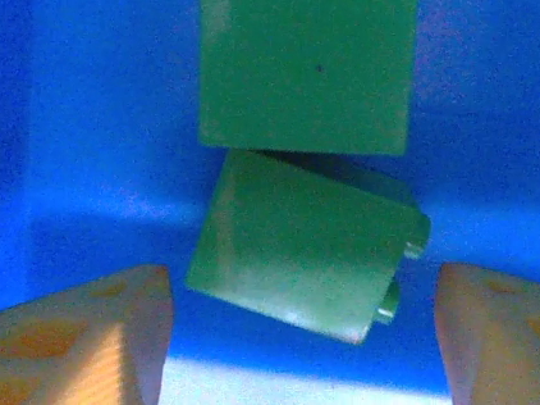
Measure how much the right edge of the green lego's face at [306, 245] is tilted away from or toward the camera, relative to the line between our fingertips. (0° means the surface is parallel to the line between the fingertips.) 4 deg toward
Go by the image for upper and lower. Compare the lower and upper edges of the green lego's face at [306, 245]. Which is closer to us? Upper
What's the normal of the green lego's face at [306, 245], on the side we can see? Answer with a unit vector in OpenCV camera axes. (-0.12, 0.29, -0.95)
